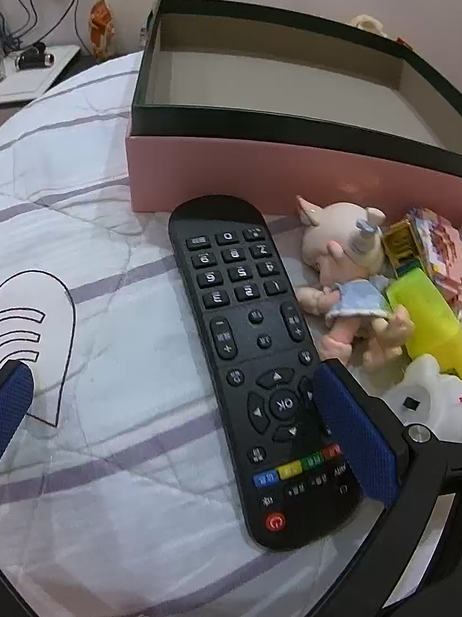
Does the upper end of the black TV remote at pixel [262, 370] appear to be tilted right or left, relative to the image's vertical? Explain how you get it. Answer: Ends: upper [210, 193]; lower [300, 547]
Result: left
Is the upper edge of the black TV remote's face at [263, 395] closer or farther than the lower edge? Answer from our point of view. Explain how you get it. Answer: Normal (right, down, forward): x=0.16, y=-0.41, z=-0.90
Result: farther
